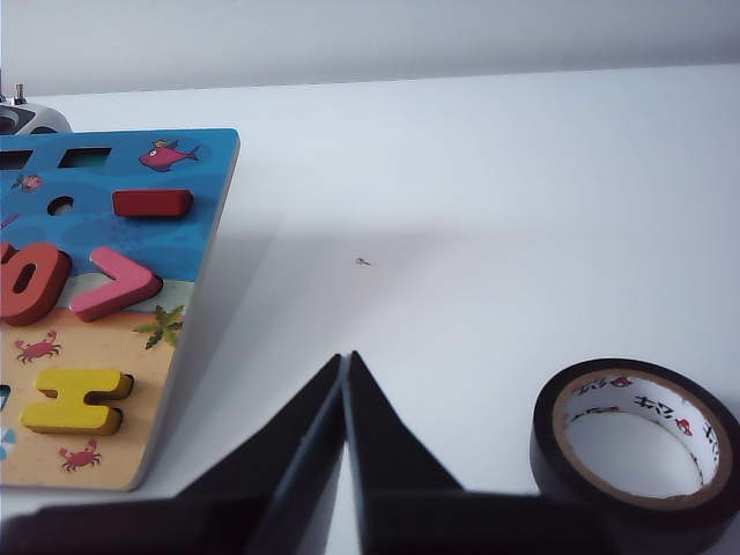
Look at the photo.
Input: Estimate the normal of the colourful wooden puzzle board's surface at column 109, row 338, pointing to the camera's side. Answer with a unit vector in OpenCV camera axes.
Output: (-0.06, -0.53, -0.84)
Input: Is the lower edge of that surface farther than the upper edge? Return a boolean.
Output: False
